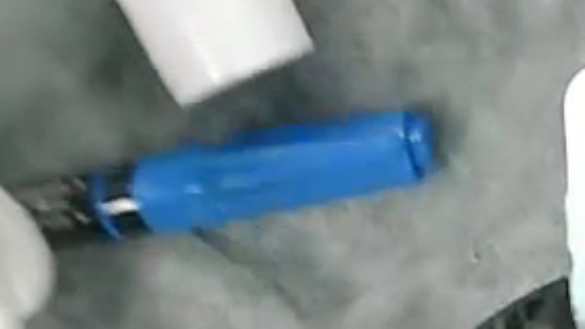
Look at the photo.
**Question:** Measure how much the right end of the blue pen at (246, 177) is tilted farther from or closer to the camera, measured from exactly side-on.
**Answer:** 27° closer

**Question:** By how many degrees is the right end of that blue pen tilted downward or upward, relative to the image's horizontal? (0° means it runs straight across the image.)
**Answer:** 11° up

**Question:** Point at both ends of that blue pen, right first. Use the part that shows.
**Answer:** (438, 140) and (23, 221)

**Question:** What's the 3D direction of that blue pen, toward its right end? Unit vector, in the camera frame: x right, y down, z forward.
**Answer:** (0.90, -0.19, -0.40)

